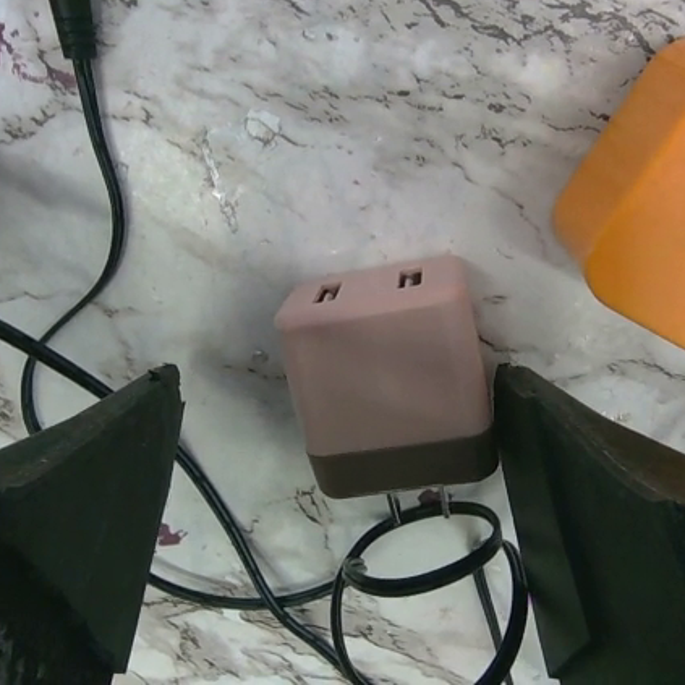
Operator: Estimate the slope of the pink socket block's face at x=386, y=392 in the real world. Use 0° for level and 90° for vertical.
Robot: 7 degrees
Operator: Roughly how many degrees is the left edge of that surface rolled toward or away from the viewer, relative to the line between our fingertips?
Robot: 7 degrees away
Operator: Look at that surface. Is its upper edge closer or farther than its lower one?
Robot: closer
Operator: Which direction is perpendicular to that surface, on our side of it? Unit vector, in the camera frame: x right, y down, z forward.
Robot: (-0.16, 0.33, -0.93)
